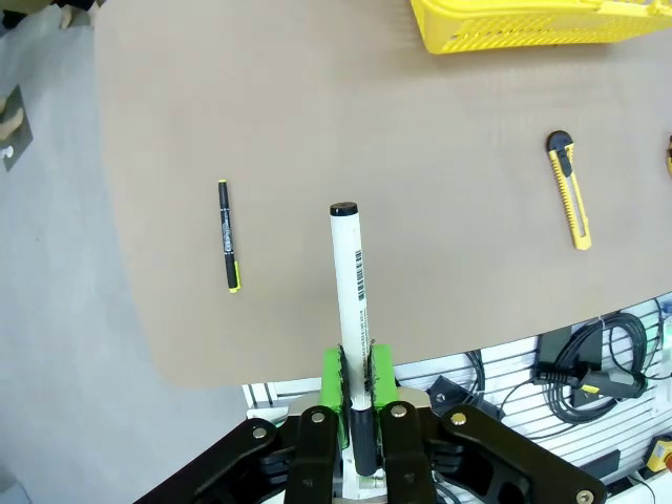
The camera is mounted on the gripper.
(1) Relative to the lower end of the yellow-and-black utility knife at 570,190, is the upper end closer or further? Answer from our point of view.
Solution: closer
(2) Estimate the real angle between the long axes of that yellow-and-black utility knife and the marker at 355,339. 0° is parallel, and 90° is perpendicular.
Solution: 16 deg
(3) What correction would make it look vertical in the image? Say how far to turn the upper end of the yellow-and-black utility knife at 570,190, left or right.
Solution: turn it 14 deg right
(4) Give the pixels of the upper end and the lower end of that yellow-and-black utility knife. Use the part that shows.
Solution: 553,132 and 583,250
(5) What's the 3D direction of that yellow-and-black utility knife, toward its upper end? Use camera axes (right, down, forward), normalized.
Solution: [-0.37, -0.91, -0.18]
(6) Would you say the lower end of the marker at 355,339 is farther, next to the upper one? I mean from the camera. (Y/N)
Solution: Y
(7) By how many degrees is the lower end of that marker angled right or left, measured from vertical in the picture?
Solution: 5 deg right
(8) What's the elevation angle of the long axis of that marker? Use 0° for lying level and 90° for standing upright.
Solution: 6 deg
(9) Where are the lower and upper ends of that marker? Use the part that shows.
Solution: 368,475 and 342,202
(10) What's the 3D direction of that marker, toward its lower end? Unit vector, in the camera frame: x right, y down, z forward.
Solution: [0.10, 0.96, 0.25]
